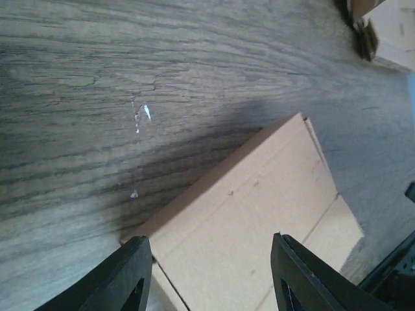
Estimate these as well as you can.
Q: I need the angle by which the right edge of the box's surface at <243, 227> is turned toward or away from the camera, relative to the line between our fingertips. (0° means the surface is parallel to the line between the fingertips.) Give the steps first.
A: Normal (right, down, forward): x=0.55, y=-0.13, z=-0.83
Line between the fingertips: x=1.00, y=-0.01, z=-0.02
Result: 34 degrees away from the camera.
